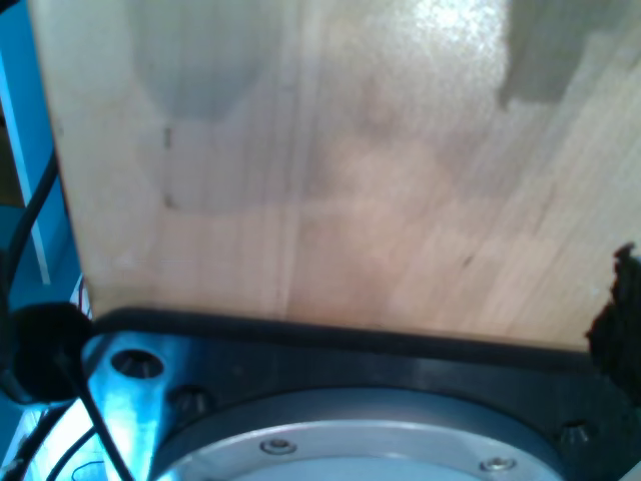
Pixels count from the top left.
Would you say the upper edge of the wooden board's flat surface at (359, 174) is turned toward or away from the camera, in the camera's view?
Toward

